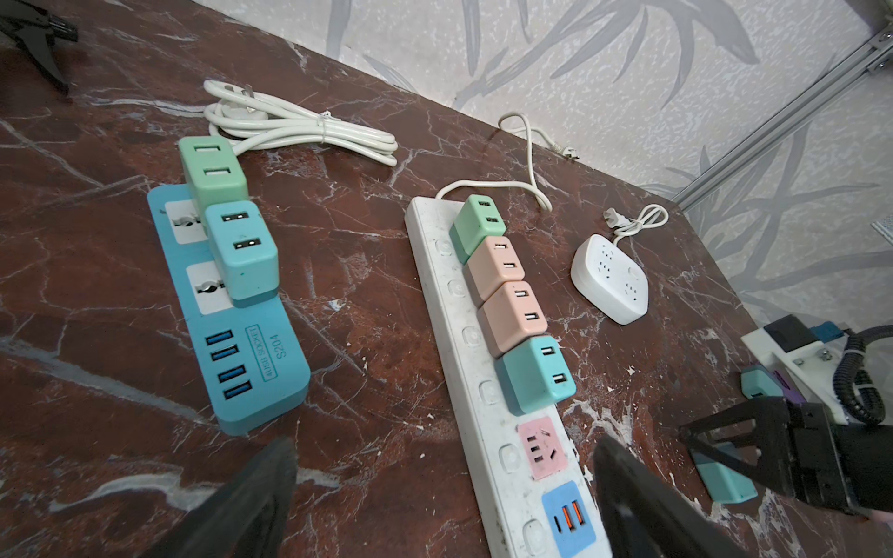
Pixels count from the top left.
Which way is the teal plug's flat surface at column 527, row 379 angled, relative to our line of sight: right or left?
Left
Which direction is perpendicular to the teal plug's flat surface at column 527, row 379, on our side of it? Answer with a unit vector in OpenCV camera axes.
[-0.84, 0.00, -0.54]
